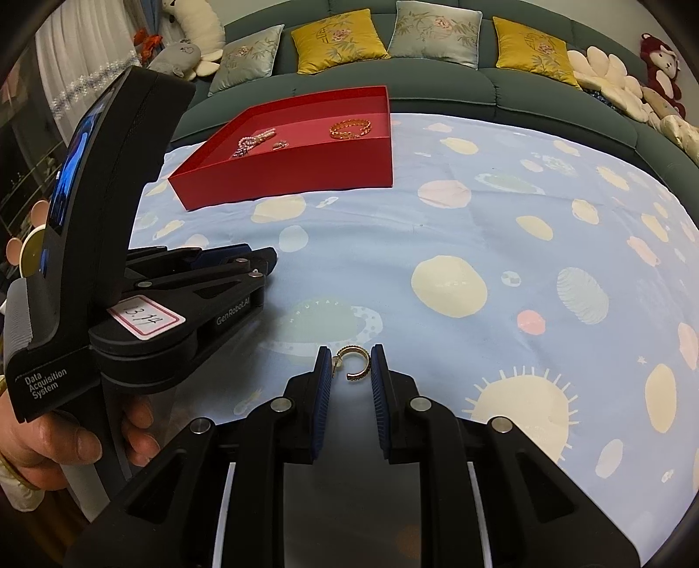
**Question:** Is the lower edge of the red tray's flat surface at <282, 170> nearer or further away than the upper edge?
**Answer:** further away

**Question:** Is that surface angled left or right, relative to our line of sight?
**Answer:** left

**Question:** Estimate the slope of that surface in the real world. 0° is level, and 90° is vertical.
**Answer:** 89 deg

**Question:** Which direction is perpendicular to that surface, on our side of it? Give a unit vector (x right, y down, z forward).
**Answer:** x=-0.10, y=0.81, z=-0.57

